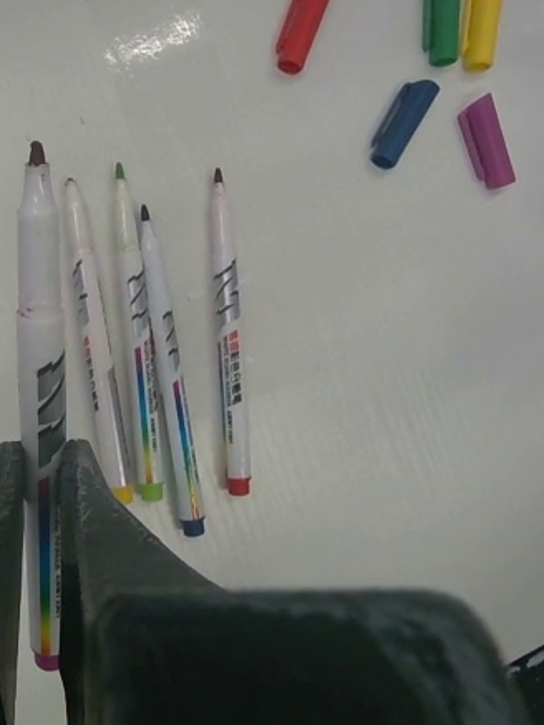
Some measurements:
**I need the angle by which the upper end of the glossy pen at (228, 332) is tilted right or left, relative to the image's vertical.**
Left by 4 degrees.

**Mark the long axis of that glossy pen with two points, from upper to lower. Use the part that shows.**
(216, 168) and (239, 495)

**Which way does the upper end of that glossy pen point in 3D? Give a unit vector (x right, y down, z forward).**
[-0.06, -1.00, -0.04]

